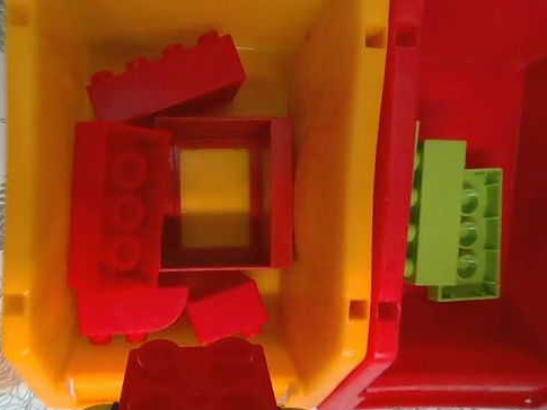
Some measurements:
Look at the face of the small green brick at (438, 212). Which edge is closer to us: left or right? the left edge
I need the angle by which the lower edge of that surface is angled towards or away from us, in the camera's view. 1° towards us
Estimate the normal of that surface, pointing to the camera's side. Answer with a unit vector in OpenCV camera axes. [0.24, -0.04, -0.97]
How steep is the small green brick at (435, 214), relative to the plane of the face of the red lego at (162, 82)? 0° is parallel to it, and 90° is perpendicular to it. 2°
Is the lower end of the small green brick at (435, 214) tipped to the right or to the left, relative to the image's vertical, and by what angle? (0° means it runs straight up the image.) 5° to the left
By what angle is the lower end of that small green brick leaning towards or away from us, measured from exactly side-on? 2° towards us
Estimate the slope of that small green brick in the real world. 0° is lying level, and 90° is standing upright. 1°
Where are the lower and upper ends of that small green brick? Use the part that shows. (429, 285) and (442, 139)
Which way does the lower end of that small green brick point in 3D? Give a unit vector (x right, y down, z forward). [-0.04, 1.00, -0.05]
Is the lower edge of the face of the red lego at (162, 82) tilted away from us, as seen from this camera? no
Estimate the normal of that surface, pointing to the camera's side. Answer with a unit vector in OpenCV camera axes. [0.25, -0.07, -0.97]
